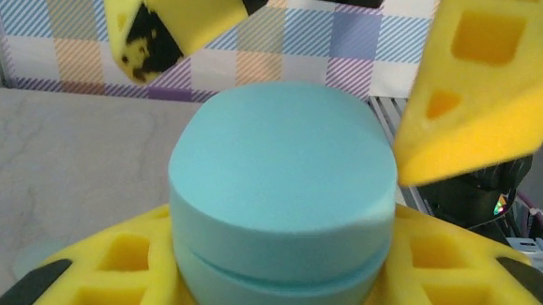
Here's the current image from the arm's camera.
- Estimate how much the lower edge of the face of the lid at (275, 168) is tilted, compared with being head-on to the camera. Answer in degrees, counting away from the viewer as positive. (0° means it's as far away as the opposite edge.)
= -50
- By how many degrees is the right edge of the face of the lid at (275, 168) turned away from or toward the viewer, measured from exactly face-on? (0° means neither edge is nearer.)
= Away by 1 degree.
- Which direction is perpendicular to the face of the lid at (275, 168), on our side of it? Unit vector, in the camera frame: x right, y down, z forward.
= x=0.01, y=-0.80, z=-0.61
